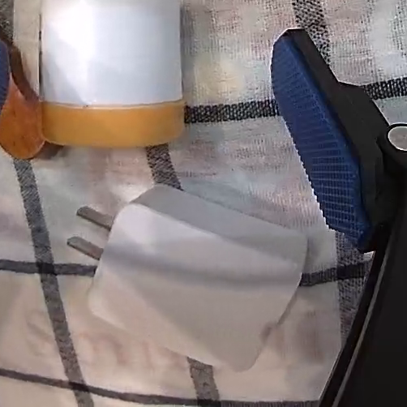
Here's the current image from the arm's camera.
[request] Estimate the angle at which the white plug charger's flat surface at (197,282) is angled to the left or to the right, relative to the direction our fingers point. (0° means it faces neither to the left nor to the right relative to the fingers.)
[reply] Left by 26°
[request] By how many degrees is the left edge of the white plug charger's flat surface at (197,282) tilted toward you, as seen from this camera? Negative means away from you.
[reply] -18
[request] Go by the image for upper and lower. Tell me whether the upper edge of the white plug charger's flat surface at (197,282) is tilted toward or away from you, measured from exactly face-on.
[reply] Toward
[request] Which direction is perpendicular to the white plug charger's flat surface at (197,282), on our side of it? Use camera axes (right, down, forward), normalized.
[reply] [-0.27, 0.31, -0.91]
